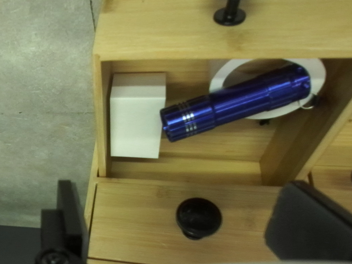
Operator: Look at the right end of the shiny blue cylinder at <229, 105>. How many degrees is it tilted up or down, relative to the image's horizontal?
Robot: 19° up
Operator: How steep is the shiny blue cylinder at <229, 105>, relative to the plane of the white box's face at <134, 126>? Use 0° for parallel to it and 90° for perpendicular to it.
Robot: 17°
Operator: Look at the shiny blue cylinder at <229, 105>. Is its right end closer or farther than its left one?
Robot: farther
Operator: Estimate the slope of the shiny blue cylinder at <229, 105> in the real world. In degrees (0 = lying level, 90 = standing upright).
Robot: 20°
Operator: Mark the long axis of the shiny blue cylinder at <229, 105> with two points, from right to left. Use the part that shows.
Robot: <309, 77> and <163, 128>
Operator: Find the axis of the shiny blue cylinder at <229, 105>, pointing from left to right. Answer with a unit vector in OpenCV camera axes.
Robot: x=0.93, y=-0.32, z=0.16
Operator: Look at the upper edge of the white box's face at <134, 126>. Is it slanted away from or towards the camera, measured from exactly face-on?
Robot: towards
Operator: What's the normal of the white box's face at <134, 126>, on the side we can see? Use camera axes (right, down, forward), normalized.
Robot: x=0.04, y=0.66, z=-0.75
